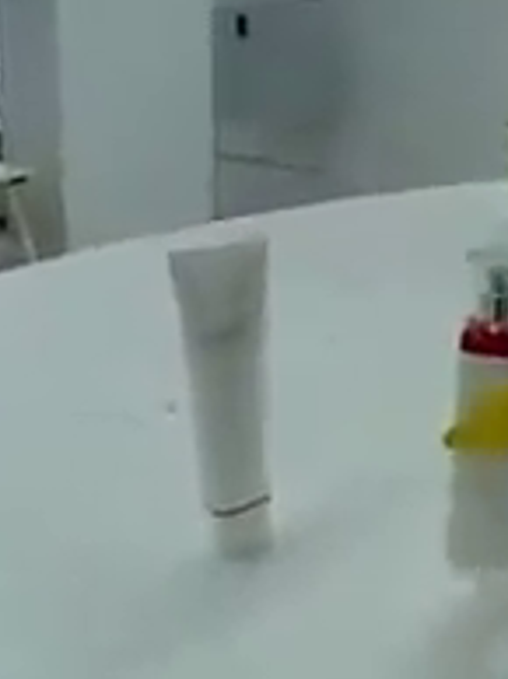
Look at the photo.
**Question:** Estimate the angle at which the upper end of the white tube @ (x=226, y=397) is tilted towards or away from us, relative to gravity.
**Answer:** Away by 2°

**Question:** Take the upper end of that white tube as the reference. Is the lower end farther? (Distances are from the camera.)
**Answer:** Yes

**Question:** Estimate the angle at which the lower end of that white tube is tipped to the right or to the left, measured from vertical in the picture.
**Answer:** Right by 5°

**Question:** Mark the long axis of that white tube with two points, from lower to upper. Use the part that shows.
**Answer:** (x=242, y=556) and (x=215, y=239)

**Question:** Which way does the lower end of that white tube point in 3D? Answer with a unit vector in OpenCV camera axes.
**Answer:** x=0.06, y=0.94, z=0.33

